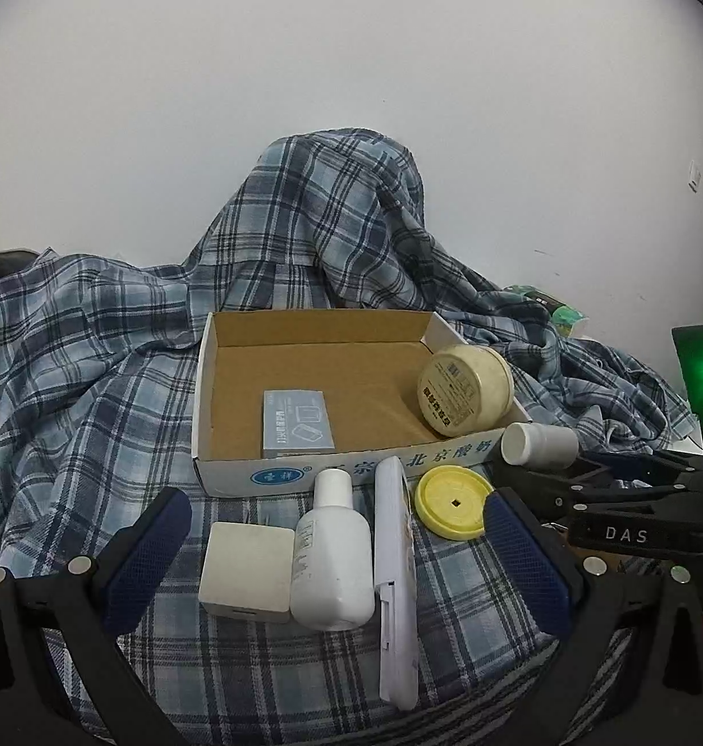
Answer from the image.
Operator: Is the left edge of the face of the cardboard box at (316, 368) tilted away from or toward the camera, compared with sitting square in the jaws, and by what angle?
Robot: toward the camera by 7 degrees
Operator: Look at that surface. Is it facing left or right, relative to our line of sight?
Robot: right
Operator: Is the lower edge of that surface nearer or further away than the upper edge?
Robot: nearer
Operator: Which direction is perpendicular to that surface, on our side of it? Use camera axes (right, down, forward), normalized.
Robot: x=0.16, y=-0.80, z=-0.58
